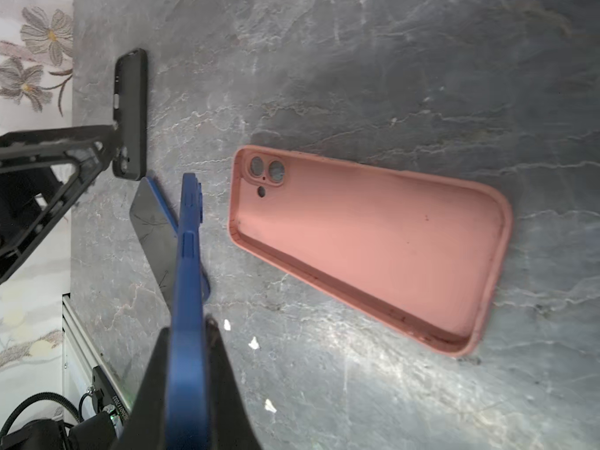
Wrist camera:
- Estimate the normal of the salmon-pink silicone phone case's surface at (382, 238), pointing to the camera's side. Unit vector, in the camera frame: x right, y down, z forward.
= (-0.54, 0.13, -0.83)
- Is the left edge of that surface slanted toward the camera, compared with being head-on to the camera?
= Nope.
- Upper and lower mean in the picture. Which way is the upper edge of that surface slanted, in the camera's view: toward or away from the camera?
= Toward.
